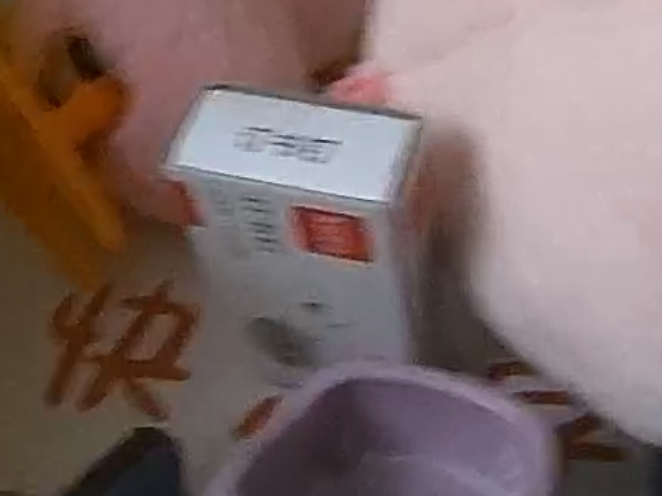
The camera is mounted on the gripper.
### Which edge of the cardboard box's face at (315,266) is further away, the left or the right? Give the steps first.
Normal (right, down, forward): x=-0.30, y=0.79, z=-0.53
Result: Left.

